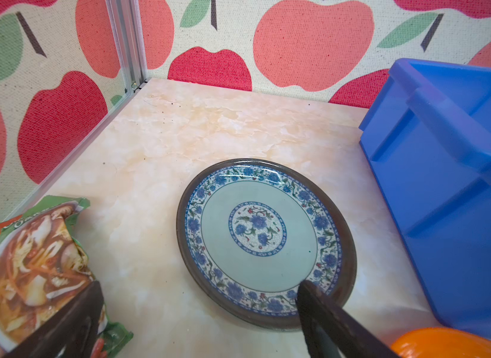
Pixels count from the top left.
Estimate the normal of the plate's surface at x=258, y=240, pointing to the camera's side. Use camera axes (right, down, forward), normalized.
(0.20, -0.66, -0.73)

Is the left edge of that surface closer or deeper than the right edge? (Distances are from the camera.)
closer

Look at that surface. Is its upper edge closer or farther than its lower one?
farther

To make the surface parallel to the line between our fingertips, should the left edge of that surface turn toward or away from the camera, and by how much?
turn it away from the camera by 2 deg

